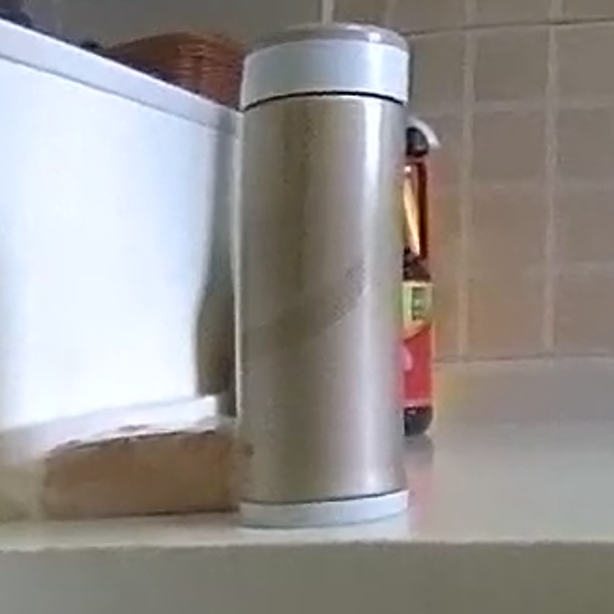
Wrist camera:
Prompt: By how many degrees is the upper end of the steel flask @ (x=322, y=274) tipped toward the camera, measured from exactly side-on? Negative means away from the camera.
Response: -3

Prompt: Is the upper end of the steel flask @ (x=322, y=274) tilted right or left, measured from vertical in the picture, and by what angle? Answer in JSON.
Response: {"direction": "right", "degrees": 2}

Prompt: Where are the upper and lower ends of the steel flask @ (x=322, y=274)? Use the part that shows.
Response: (x=336, y=25) and (x=323, y=526)

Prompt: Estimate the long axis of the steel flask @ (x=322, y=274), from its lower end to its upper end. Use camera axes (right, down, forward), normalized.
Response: (-0.01, -1.00, 0.03)

